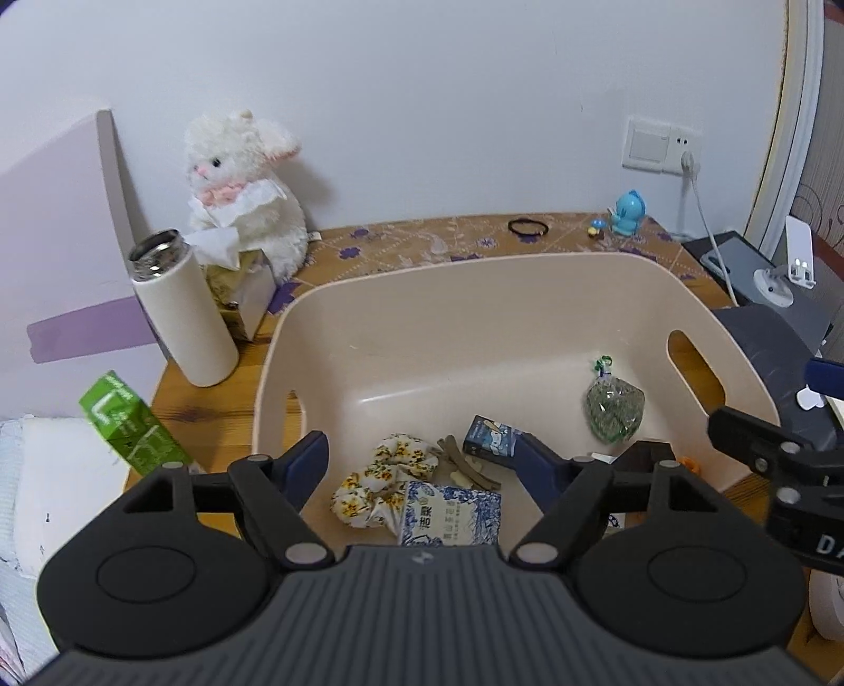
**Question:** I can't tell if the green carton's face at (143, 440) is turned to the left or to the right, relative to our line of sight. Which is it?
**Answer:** Right.

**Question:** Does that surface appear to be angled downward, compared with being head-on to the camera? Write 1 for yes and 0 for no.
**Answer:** 1

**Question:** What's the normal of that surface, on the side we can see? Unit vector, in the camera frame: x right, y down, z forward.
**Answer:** x=0.88, y=0.28, z=-0.37

